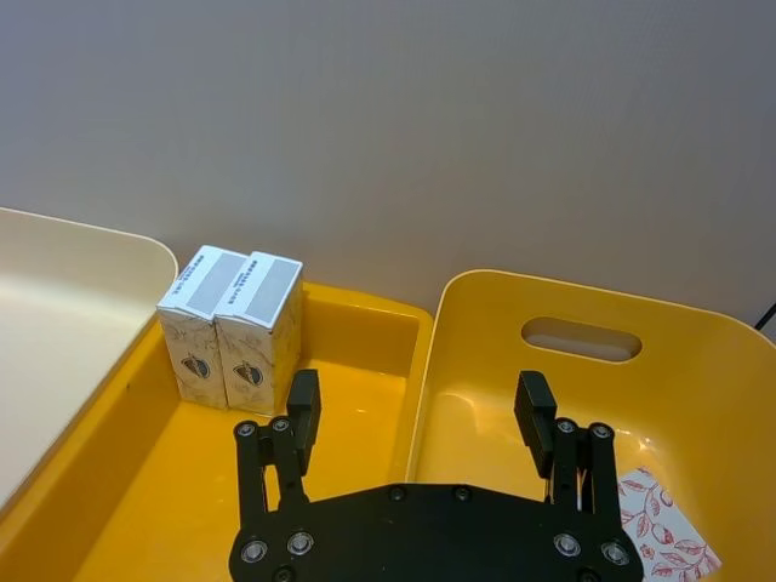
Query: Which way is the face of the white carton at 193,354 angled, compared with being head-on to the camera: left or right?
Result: Left.
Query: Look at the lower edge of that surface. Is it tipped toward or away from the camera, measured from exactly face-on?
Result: Away.
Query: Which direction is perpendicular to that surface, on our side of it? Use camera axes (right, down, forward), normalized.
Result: (-0.17, 0.66, -0.73)
